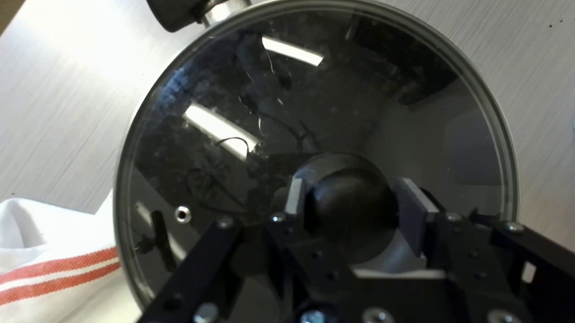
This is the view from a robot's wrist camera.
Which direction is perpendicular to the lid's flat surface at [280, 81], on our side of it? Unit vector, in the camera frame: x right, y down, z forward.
x=0.10, y=0.04, z=-0.99
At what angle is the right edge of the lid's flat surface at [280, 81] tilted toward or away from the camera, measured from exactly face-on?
4 degrees away from the camera
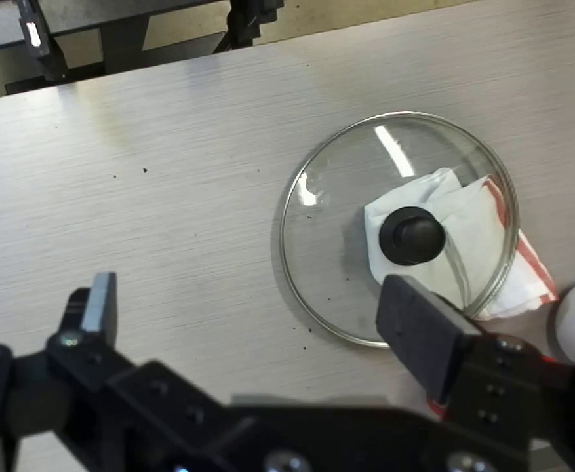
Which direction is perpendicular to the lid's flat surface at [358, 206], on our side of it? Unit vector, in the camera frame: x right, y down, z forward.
x=0.32, y=0.17, z=-0.93
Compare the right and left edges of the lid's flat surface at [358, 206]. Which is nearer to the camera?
the left edge
